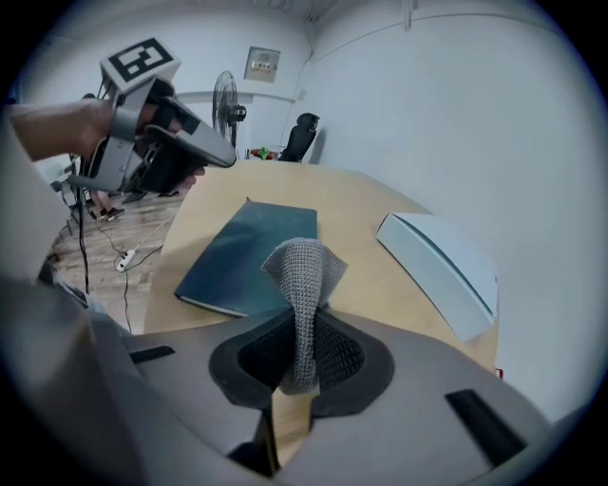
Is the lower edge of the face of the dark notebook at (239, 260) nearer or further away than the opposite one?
nearer
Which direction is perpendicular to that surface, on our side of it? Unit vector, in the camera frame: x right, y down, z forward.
[0.15, -0.75, -0.65]
